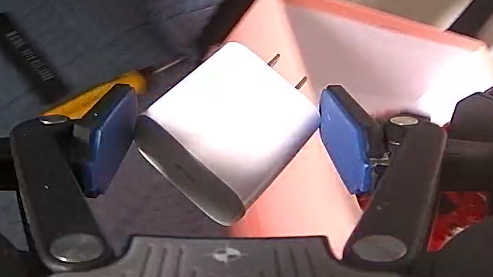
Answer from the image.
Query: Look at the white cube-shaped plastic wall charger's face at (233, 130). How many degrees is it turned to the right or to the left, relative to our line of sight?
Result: 15 degrees right
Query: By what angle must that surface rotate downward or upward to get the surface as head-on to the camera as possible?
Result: turn it 26 degrees down
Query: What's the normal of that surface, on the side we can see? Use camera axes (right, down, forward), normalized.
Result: x=0.25, y=-0.41, z=-0.88
